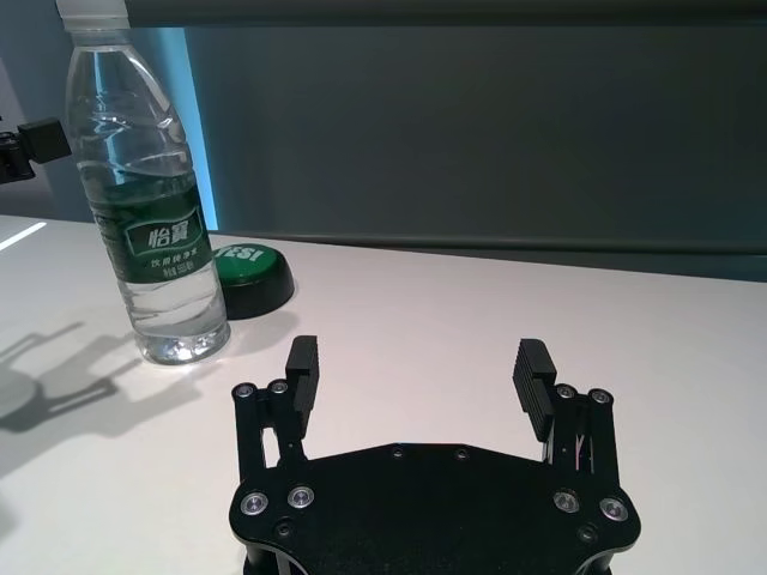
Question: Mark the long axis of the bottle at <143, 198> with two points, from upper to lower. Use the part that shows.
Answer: <84, 0> and <192, 360>

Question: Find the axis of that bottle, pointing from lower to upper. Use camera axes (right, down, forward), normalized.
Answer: x=-0.06, y=-0.89, z=-0.45

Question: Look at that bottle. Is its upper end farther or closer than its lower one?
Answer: Closer.

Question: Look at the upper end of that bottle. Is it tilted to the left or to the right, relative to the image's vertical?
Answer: To the left.

